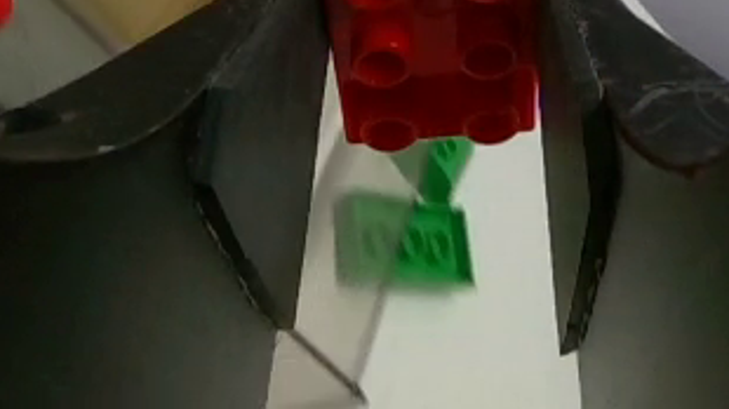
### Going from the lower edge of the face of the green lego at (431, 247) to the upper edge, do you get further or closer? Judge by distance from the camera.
further

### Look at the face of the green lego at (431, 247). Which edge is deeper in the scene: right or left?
the right edge

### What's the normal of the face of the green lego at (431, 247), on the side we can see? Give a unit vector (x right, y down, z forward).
[0.63, -0.26, -0.73]

